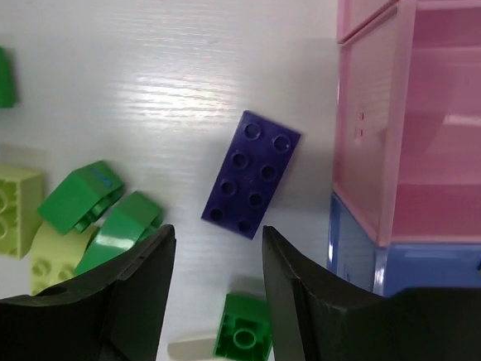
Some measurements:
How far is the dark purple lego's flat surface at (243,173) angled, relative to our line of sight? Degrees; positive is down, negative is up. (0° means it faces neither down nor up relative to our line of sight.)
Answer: 9
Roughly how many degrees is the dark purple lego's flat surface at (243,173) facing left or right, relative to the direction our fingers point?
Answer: 10 deg left
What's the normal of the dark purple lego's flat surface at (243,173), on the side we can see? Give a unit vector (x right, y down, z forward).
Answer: [-0.12, 0.18, -0.98]
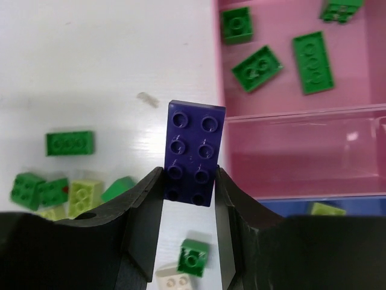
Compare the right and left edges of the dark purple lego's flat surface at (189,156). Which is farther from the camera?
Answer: The left edge
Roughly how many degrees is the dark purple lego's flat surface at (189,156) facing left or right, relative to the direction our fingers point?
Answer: 7 deg left
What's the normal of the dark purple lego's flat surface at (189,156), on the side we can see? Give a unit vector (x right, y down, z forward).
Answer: [-0.14, 0.33, -0.93]
